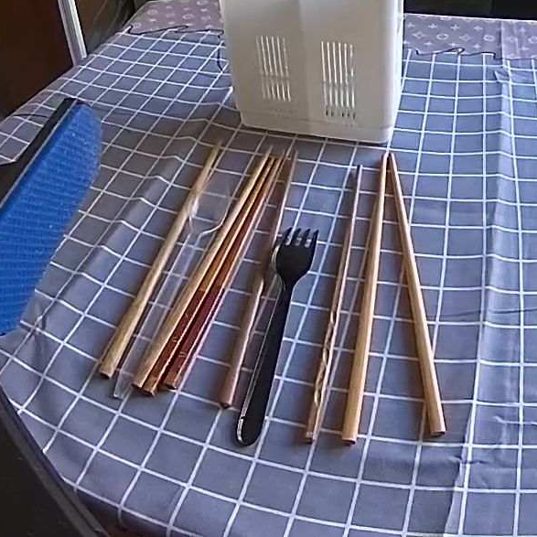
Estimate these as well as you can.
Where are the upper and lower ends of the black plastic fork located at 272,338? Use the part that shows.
300,226 and 242,447

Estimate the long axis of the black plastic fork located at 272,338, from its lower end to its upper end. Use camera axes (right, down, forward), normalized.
(0.23, -0.81, 0.54)

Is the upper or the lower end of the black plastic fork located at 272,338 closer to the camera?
Lower.

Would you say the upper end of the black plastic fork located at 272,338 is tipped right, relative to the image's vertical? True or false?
True.

